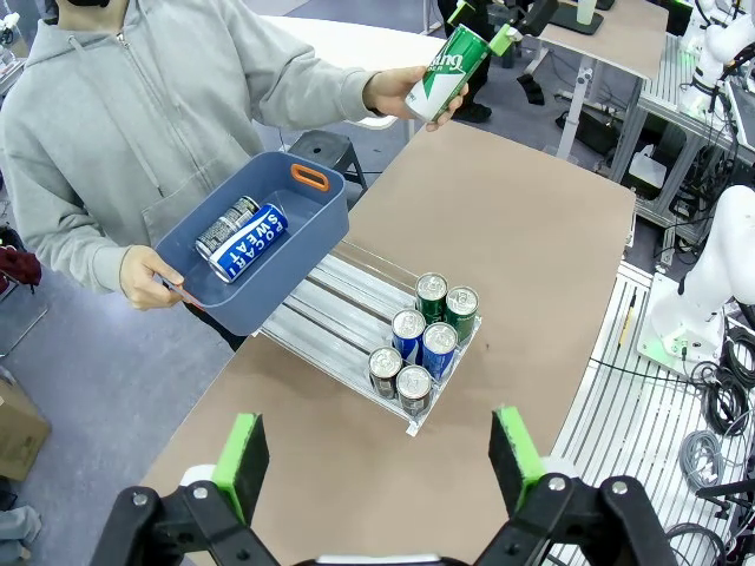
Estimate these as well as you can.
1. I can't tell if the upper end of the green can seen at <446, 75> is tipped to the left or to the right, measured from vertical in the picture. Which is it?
Right
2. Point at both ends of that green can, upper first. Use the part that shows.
<476, 34> and <417, 116>
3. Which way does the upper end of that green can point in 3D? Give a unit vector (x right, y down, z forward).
(0.51, -0.65, -0.57)
